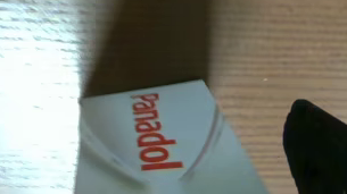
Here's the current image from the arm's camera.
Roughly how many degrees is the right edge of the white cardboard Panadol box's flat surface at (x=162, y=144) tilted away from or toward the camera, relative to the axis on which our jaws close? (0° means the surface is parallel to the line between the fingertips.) Toward by 4 deg.
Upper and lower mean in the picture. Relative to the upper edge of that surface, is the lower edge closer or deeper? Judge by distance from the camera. Closer.
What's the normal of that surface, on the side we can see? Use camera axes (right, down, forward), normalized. (-0.03, -0.89, -0.46)
